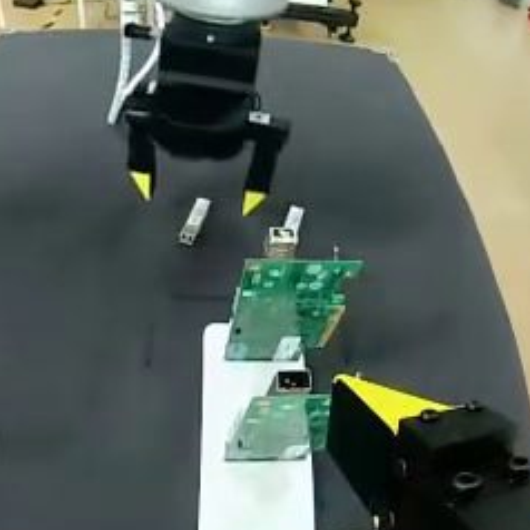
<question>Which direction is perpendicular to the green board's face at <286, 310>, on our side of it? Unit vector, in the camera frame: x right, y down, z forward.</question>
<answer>[0.09, 0.79, -0.61]</answer>
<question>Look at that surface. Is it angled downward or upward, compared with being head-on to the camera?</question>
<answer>down</answer>
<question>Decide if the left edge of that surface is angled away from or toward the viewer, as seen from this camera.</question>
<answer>toward</answer>
